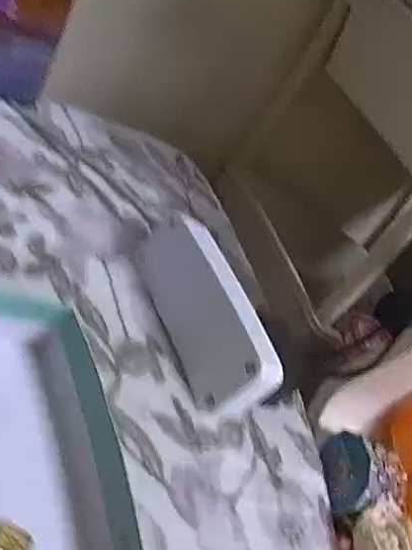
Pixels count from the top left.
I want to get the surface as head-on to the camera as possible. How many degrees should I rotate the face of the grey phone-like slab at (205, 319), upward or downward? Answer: turn it down by 12 degrees
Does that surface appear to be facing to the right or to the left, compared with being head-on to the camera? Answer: left
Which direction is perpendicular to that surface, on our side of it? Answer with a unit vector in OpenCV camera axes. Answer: x=-0.54, y=-0.21, z=-0.81
